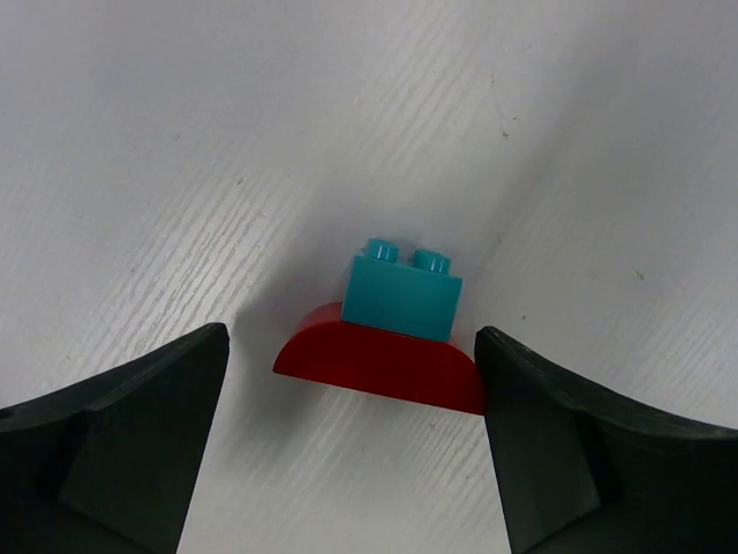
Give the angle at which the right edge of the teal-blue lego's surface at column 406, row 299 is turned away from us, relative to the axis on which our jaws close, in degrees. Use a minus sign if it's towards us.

-1

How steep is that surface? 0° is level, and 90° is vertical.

7°

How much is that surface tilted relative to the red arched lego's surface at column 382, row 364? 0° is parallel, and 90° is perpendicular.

6°

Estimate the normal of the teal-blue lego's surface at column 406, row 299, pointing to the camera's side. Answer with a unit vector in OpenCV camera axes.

[-0.02, -0.01, -1.00]

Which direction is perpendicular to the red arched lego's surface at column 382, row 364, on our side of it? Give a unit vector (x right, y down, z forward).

[-0.01, 0.09, -1.00]

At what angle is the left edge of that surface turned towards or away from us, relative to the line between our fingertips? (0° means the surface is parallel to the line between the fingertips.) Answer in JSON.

{"direction": "away", "degrees": 1}

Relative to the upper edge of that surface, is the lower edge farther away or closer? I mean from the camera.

Farther away

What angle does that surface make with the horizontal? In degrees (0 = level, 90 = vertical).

2°

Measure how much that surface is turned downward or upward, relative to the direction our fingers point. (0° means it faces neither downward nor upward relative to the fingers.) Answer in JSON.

{"direction": "up", "degrees": 45}

